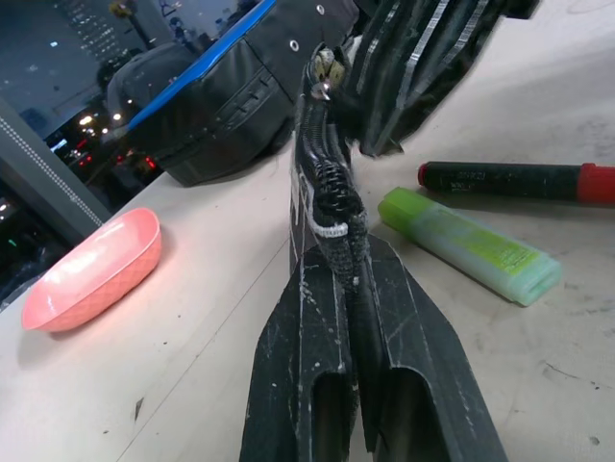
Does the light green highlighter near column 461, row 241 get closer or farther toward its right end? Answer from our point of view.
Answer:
Closer.
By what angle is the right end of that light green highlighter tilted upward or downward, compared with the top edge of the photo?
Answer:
Down by 30°.
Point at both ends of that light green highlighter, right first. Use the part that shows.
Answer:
column 551, row 292 and column 383, row 196
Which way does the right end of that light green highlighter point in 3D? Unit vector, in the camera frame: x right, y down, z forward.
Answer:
[0.36, 0.37, -0.86]
